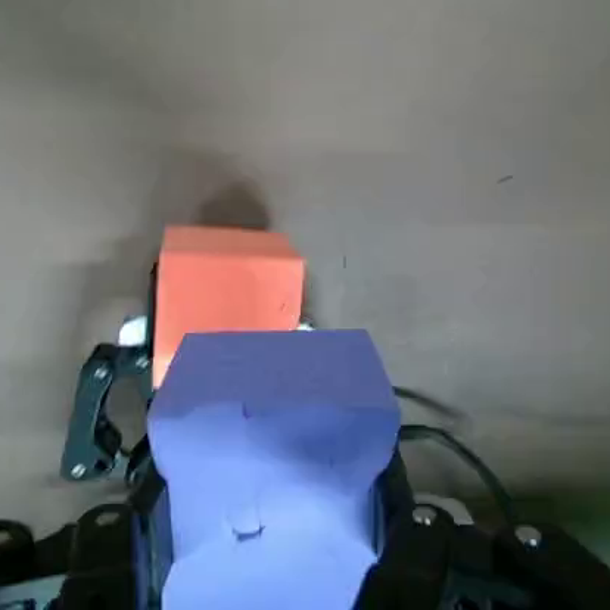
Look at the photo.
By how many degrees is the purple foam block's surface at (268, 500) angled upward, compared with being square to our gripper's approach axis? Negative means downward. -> -1
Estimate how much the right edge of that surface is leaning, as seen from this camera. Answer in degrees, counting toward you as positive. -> -1
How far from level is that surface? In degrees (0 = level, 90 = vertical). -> 8 degrees
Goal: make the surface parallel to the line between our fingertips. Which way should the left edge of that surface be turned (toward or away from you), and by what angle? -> turn it away from me by 5 degrees
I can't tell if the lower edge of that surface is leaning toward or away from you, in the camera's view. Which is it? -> away
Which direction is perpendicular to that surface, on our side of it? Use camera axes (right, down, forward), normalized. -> x=0.07, y=0.21, z=-0.98
